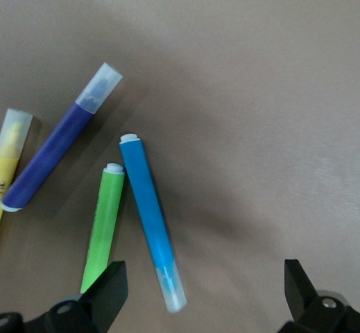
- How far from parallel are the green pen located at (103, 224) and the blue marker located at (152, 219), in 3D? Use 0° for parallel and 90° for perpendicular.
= 27 deg.
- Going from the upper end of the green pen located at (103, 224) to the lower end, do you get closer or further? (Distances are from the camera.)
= Further.
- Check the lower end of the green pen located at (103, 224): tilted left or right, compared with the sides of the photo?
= Left.
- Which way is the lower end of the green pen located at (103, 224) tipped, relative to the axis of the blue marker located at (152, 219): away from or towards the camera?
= Away from the camera.
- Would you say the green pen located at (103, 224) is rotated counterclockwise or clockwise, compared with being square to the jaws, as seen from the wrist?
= Clockwise.
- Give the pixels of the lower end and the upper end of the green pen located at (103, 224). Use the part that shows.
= (90, 292) and (115, 163)
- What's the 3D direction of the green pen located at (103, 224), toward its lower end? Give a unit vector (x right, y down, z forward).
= [-0.21, 0.97, 0.09]
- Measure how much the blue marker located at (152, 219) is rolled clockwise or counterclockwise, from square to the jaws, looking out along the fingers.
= 13 deg counterclockwise.
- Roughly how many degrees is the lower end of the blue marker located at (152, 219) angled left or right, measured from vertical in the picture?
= 16 deg right.
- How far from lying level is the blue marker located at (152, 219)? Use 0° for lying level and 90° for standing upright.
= 3 deg.
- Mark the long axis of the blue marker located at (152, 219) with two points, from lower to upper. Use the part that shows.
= (179, 310) and (127, 134)
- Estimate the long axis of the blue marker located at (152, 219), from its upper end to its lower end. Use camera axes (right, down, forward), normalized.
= [0.26, 0.96, 0.07]
